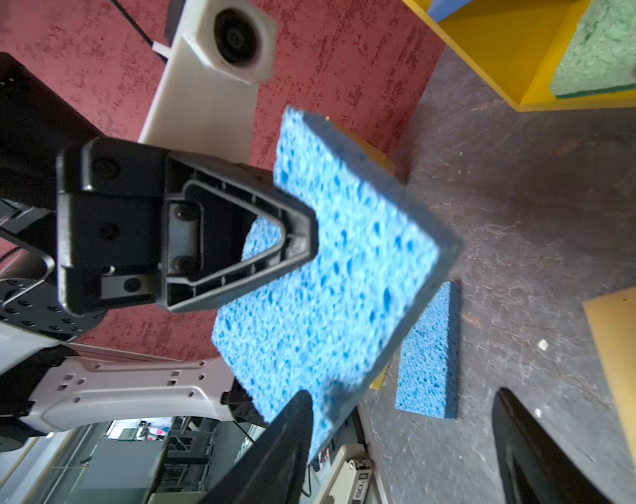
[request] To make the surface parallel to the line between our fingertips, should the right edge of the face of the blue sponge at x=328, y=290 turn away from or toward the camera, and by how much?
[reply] turn it away from the camera by 36 degrees
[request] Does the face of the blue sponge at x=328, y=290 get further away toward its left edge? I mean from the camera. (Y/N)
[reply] Y
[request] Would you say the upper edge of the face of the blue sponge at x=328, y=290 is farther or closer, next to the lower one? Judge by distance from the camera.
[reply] closer
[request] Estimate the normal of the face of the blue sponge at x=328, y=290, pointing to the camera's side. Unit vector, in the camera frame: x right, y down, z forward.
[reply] (-0.78, 0.11, -0.62)
